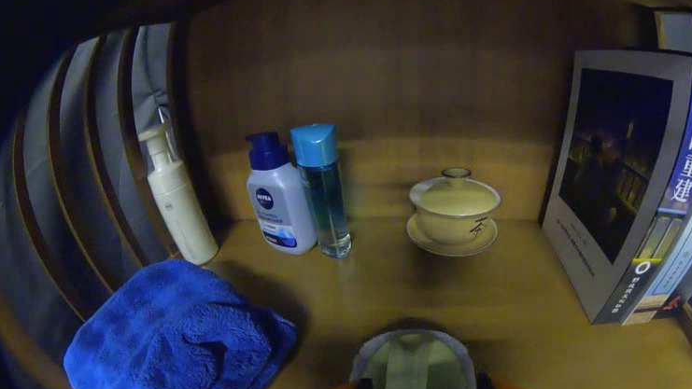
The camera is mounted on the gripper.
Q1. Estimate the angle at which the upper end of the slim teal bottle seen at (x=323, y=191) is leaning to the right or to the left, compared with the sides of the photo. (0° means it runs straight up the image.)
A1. left by 9°

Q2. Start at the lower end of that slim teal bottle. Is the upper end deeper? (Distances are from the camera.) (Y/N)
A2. N

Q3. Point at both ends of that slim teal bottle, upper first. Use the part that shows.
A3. (x=314, y=123) and (x=336, y=258)

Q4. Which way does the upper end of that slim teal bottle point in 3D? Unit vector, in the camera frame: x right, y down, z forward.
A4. [-0.10, -0.89, -0.44]

